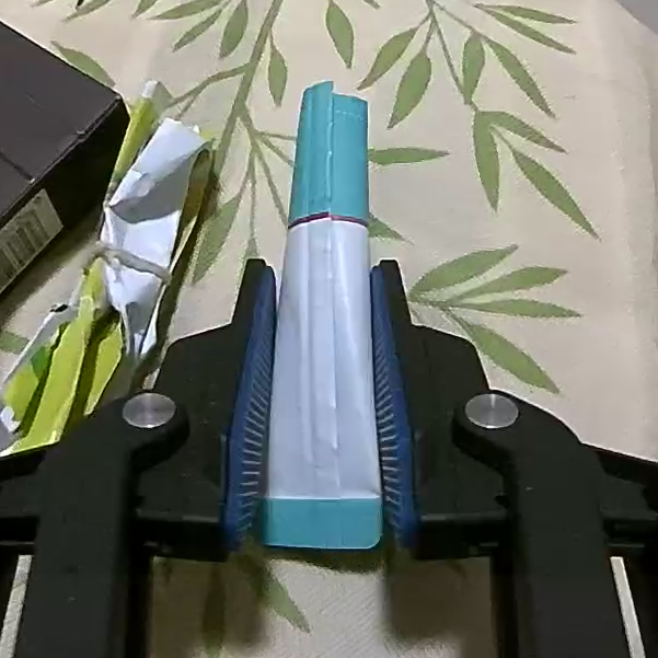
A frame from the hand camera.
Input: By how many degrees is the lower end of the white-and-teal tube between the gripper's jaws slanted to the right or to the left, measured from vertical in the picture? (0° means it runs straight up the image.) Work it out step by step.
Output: Ends: lower (321, 549); upper (330, 83)
Result: to the left by 1°
